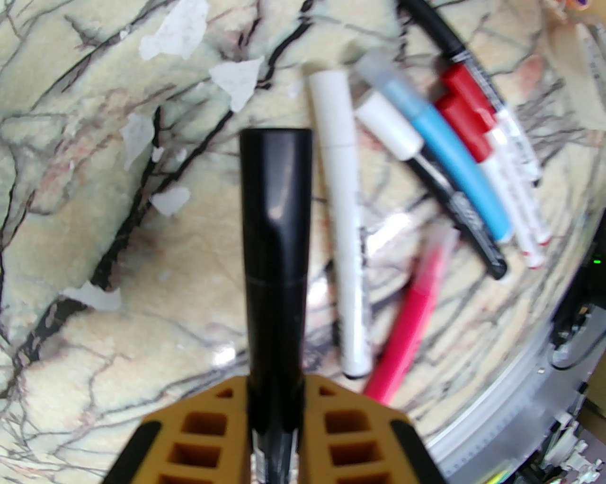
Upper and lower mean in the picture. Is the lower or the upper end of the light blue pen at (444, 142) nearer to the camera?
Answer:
the upper end
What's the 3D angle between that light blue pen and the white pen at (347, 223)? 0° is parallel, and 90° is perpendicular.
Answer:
43 degrees
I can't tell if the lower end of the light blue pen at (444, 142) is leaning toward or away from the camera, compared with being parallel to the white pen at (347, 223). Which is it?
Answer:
away from the camera
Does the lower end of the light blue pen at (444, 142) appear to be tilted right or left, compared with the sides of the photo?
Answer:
right
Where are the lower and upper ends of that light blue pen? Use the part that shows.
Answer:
(508, 240) and (363, 55)
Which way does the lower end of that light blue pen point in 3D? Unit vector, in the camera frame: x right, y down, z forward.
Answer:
[0.74, 0.59, 0.33]
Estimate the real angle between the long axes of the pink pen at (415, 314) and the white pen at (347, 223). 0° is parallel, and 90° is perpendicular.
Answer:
24 degrees
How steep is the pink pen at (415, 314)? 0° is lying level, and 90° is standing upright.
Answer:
2 degrees
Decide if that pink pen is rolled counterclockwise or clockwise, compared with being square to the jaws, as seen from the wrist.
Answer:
clockwise
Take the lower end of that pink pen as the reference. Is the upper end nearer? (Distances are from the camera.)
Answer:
yes
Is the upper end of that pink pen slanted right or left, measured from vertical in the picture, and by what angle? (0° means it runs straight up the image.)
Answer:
right by 21 degrees
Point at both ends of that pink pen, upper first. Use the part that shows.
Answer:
(445, 223) and (376, 401)
